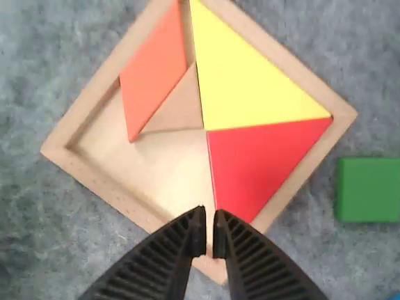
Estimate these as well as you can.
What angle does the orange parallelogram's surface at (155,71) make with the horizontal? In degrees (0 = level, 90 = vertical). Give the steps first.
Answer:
Normal (right, down, forward): x=-0.06, y=0.04, z=-1.00
Up: x=-0.04, y=0.04, z=-1.00
Result: 1 degree.
